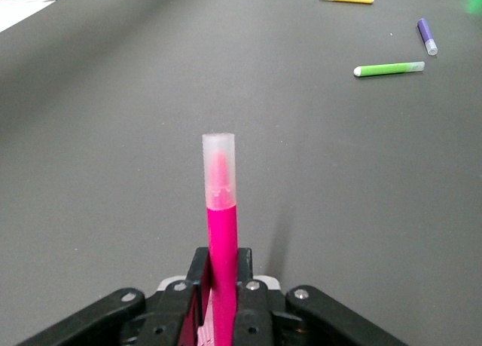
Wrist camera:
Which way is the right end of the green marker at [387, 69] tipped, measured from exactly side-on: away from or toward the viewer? away
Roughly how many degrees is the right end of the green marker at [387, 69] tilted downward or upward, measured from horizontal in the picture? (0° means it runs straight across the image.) 5 deg up
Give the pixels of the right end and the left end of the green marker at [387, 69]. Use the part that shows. [424, 66] and [353, 72]
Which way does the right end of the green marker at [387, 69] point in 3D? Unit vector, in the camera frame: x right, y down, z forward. [0.97, -0.15, 0.19]
